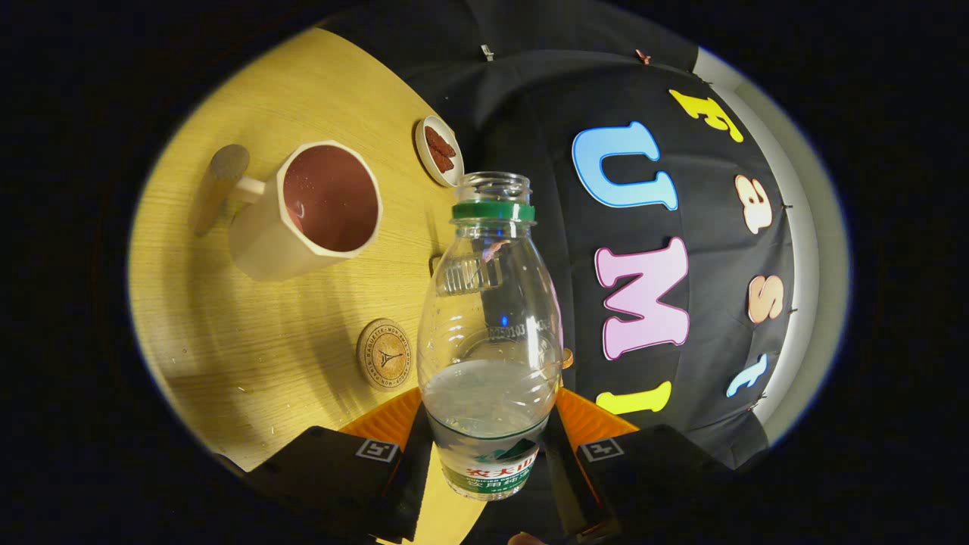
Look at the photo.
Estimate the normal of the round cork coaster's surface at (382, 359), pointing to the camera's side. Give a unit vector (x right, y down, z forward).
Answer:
x=0.92, y=-0.27, z=-0.29
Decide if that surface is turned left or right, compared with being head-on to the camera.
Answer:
Right.
